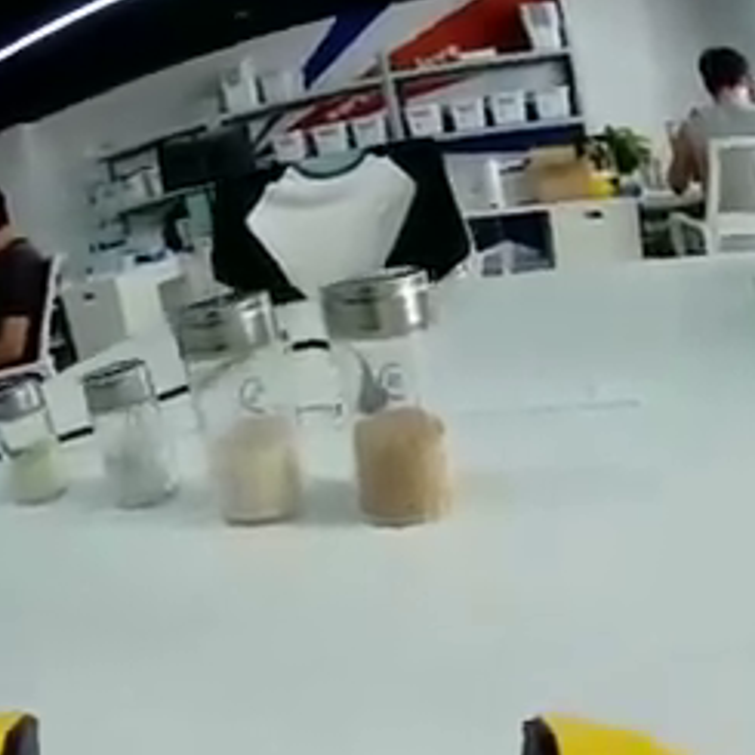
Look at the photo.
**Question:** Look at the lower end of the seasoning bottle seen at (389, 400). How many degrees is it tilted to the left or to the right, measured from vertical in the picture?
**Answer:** Right by 11 deg

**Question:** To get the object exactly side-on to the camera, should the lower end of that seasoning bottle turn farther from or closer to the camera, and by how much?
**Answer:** Turn it closer to the camera by 17 deg

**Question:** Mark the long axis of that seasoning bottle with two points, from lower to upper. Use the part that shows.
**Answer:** (411, 524) and (364, 276)

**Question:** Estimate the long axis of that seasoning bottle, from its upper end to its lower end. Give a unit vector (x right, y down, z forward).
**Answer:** [0.19, 0.95, 0.25]

